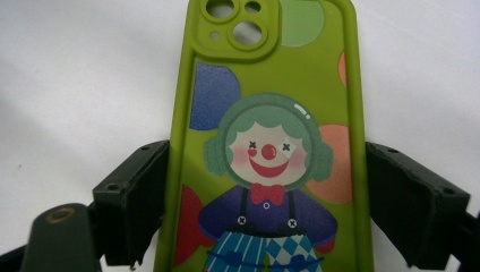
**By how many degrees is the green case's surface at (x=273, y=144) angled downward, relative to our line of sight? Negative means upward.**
-13

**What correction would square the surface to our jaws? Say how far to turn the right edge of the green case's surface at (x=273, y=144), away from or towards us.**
turn it 1° away from us

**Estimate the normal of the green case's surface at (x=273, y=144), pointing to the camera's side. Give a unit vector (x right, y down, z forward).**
x=-0.02, y=-0.25, z=-0.97

